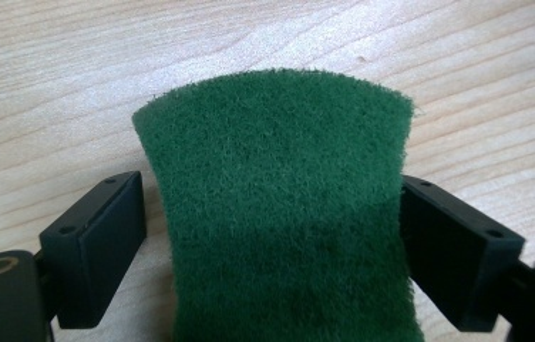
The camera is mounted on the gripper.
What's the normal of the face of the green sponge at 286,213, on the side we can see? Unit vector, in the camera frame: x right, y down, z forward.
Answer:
[0.13, -0.10, -0.99]
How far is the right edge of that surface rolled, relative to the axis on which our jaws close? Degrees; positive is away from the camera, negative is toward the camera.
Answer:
1
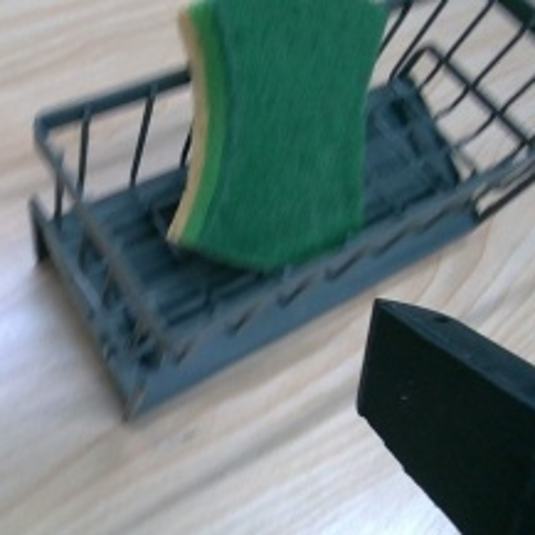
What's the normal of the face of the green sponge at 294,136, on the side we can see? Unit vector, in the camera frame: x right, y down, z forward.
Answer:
[0.59, 0.23, -0.77]
